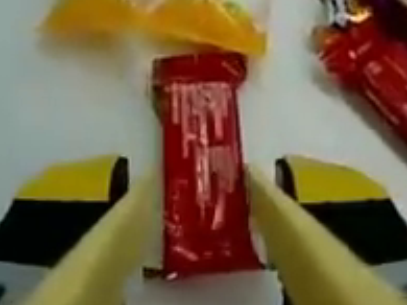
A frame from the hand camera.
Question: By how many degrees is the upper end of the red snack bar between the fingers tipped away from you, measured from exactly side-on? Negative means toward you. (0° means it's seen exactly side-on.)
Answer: 27

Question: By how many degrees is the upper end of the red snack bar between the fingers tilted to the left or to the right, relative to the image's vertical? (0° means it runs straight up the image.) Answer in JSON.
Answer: {"direction": "left", "degrees": 5}

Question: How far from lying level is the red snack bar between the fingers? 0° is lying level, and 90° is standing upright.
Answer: 6°

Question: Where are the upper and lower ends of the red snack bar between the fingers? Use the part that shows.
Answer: column 194, row 51 and column 212, row 277

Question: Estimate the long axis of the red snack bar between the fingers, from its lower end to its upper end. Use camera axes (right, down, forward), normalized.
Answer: x=-0.07, y=-0.89, z=0.45

